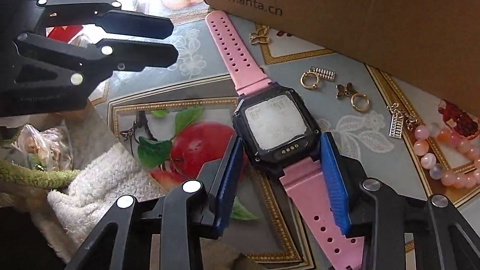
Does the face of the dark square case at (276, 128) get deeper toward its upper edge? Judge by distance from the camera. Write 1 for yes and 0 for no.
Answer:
1
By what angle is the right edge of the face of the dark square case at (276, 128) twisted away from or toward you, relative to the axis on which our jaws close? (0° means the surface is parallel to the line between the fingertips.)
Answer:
Toward by 3°.
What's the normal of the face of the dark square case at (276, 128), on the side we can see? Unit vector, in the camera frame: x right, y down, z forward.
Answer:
x=-0.21, y=-0.39, z=-0.89
